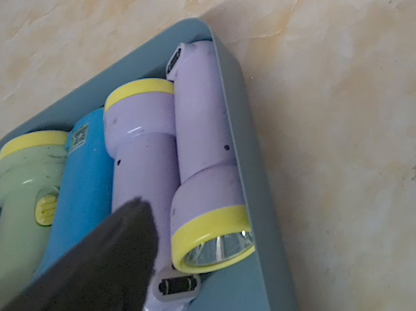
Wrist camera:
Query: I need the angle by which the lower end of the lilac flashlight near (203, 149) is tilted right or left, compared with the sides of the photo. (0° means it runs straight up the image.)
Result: right by 5°
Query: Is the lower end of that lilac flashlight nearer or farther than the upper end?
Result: nearer
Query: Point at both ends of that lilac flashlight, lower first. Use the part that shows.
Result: (213, 271) and (195, 41)
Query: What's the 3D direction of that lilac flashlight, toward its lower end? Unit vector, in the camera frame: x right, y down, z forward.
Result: [0.13, 0.84, -0.52]
